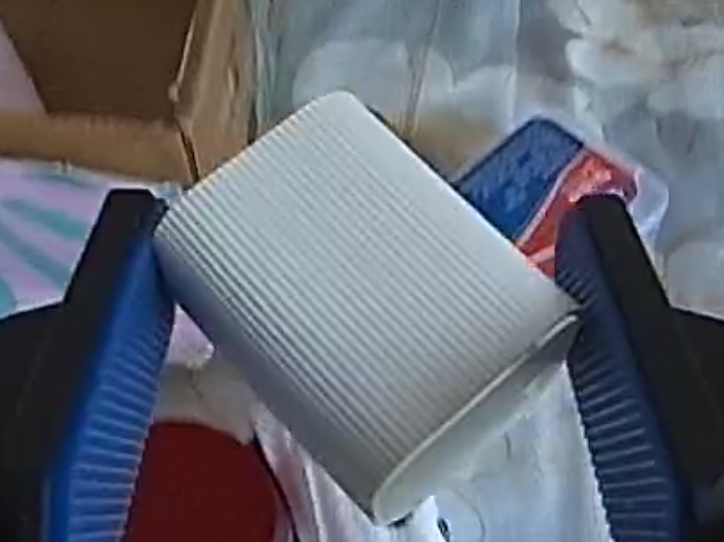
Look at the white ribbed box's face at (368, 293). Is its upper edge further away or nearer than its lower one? Further away
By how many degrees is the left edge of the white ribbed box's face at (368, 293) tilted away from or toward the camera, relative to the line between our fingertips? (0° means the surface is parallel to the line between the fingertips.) 1 degree toward
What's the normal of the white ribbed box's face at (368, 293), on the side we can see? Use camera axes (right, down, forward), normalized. (0.03, -0.32, -0.95)
